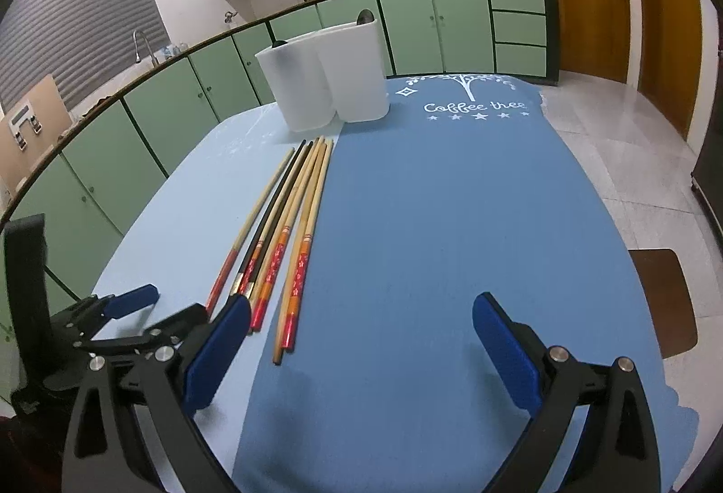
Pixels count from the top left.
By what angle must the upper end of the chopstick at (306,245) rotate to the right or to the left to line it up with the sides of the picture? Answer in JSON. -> {"turn": "left", "degrees": 12}
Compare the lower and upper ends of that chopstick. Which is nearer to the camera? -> Lower
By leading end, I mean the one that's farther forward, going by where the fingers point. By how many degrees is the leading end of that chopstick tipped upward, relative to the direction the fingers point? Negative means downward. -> 31
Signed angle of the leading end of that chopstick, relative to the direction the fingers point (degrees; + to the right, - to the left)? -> 3
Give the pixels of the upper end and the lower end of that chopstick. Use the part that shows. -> (332,140) and (286,351)
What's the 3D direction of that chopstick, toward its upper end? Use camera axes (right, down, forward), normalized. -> [0.04, -0.77, 0.63]
